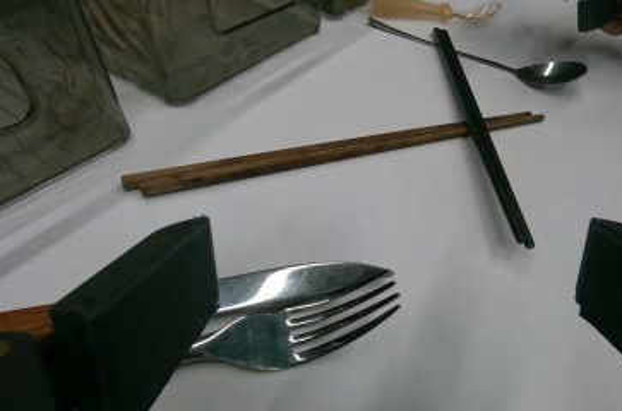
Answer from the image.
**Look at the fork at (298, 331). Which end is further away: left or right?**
The right end

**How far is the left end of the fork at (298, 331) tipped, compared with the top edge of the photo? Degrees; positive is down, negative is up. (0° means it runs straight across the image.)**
14

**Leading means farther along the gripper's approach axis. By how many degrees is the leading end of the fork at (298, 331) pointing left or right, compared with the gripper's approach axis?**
68 degrees right

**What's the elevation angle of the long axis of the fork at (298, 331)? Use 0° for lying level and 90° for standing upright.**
3 degrees

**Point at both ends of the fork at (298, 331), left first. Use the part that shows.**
(182, 360) and (401, 305)

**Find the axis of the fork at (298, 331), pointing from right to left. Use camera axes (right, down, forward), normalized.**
(-0.97, 0.13, -0.22)

